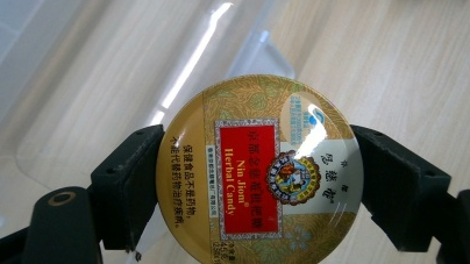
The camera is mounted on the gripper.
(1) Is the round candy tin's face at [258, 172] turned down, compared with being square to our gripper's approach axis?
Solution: no
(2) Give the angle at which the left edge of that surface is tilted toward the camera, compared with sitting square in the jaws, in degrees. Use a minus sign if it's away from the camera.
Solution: -1
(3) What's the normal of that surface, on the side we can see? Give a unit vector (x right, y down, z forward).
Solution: [-0.01, 0.02, -1.00]
